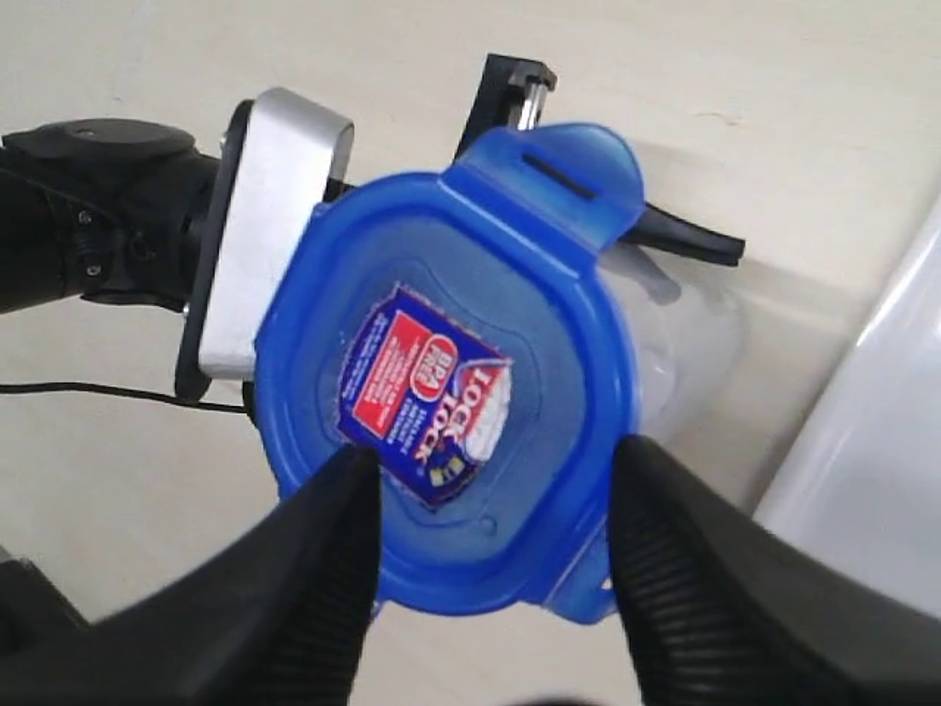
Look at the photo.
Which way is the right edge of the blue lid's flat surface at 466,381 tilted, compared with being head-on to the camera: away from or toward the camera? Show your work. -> Normal (right, down, forward): [-0.48, 0.09, -0.87]
Result: Toward.
